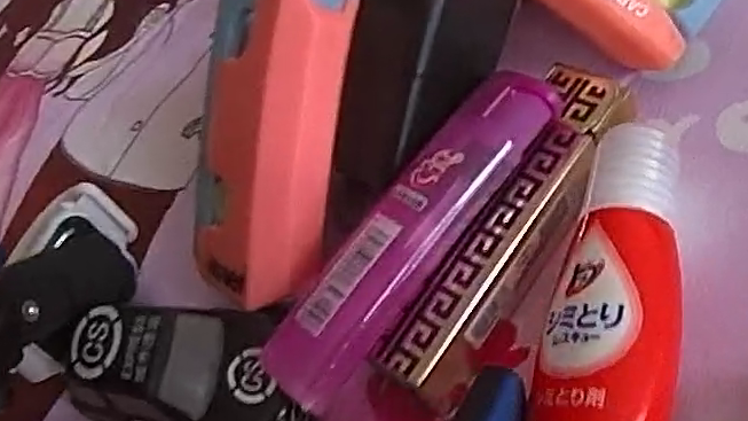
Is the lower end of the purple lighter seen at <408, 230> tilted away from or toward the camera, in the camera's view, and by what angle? 12 deg toward
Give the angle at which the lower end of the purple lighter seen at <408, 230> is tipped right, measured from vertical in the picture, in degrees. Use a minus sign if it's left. -39
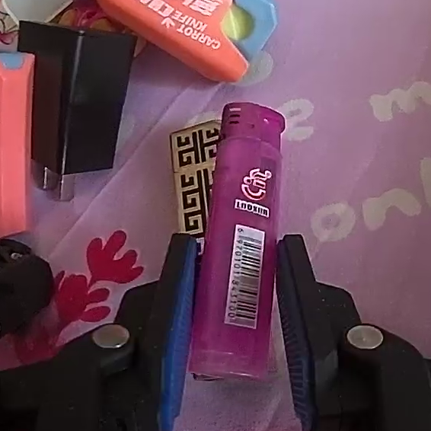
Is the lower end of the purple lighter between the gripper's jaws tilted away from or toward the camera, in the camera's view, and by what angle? 25 deg toward
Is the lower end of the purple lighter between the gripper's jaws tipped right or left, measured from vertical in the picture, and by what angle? 4 deg left
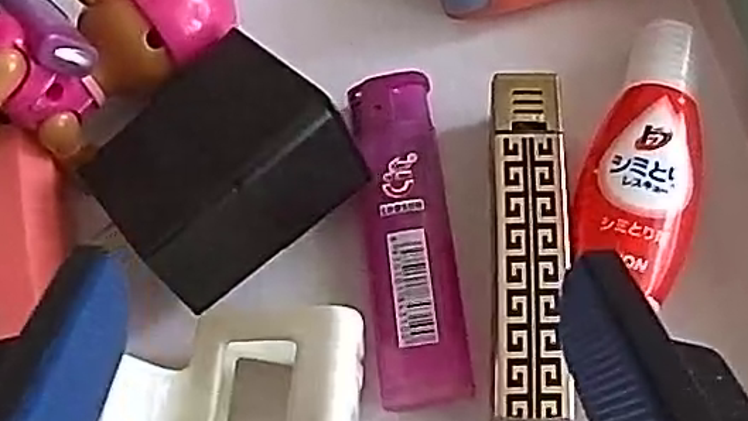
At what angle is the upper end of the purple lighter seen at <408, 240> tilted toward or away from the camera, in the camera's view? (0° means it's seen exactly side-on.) 22 deg away
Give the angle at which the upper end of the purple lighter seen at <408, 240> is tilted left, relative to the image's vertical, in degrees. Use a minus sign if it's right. 6
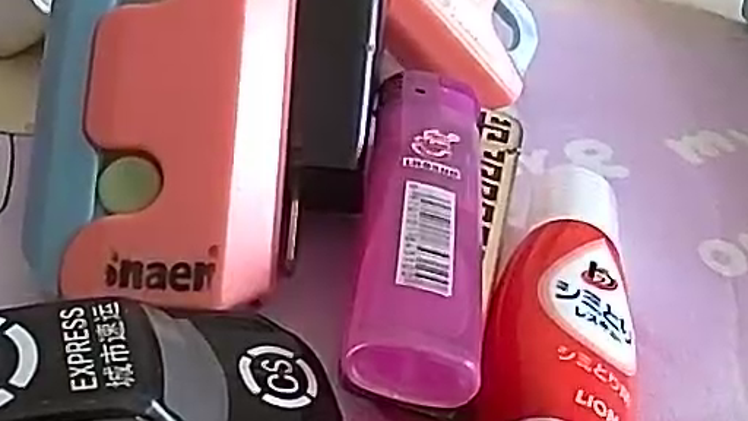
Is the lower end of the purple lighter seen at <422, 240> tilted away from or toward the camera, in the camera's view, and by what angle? 53 deg toward
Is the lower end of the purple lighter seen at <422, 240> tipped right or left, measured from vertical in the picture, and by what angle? 2 deg left
